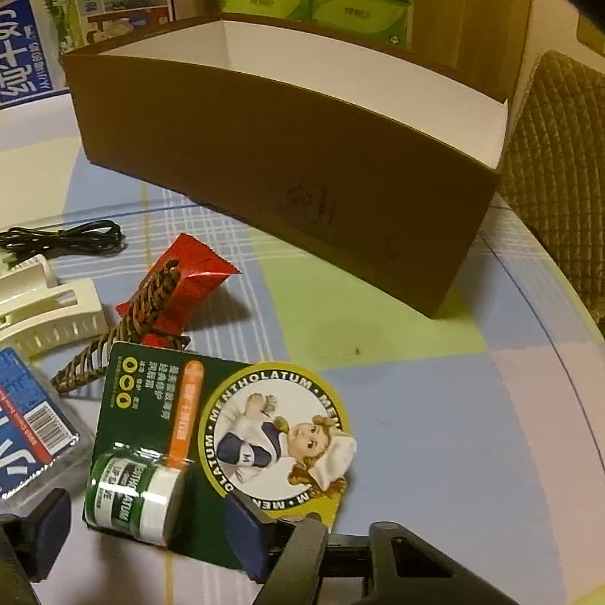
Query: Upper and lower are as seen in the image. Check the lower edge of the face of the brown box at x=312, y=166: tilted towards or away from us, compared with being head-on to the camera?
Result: Away from us.
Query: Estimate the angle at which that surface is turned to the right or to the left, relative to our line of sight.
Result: To the left by 29 degrees.
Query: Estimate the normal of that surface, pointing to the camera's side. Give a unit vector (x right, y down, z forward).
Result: (-0.51, 0.58, -0.64)
